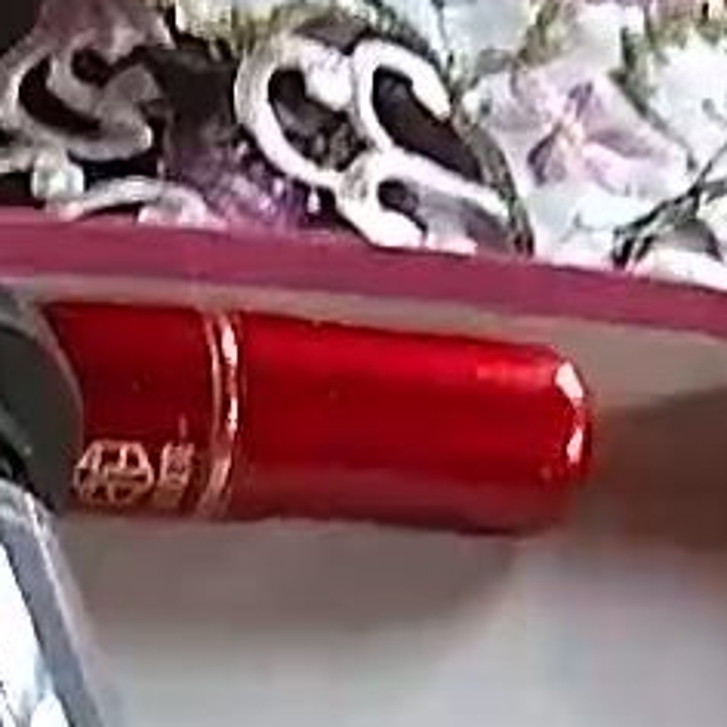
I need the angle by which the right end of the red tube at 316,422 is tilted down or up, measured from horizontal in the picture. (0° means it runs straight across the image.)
4° down.

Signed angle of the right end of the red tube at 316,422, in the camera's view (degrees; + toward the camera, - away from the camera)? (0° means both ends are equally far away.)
-22

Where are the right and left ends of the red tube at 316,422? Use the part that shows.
591,443 and 41,407

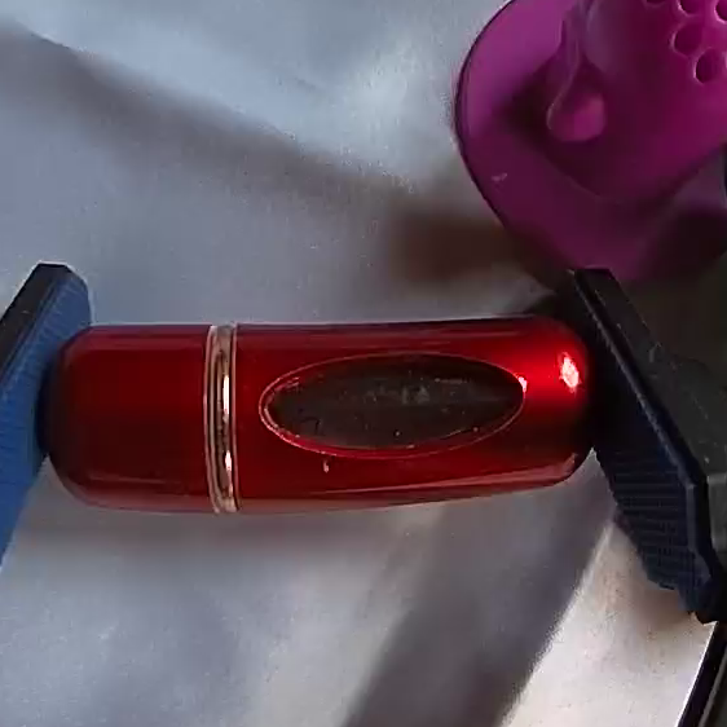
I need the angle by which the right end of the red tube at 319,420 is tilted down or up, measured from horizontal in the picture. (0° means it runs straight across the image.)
4° up.

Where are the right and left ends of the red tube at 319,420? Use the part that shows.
590,388 and 46,424

